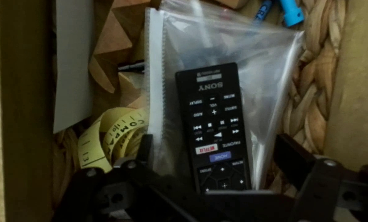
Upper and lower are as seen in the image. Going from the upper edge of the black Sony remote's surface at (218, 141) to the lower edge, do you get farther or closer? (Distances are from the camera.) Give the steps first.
Normal (right, down, forward): (0.18, 0.10, -0.98)
Result: Farther
